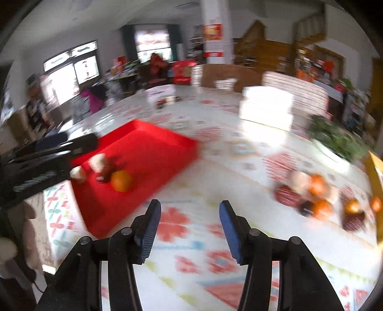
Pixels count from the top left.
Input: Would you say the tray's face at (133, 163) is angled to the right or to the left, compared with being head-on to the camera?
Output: To the left.
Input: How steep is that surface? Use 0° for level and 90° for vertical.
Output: 0°.
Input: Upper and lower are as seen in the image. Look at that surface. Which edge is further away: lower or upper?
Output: The upper edge.
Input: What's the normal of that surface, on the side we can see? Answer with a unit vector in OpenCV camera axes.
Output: (-0.08, -0.78, -0.63)
